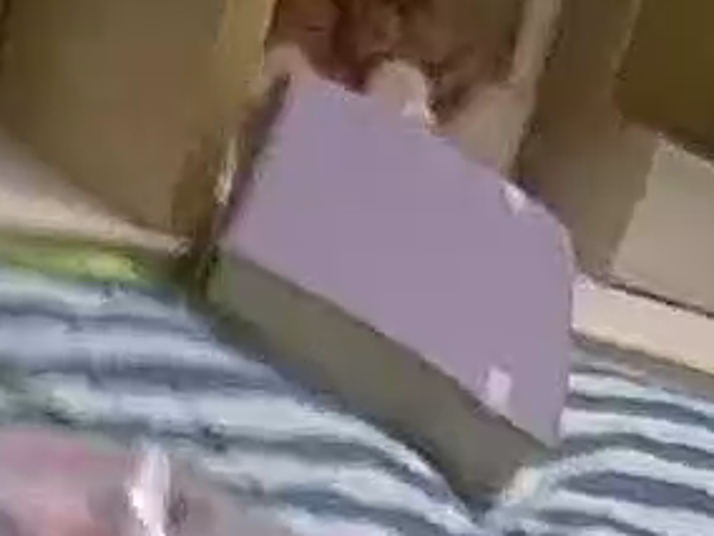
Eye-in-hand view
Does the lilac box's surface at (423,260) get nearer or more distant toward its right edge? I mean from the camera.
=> More distant
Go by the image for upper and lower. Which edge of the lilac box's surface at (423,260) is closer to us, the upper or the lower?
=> Lower
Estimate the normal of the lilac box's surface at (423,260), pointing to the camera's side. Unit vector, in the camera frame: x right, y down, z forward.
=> x=0.51, y=-0.69, z=-0.51
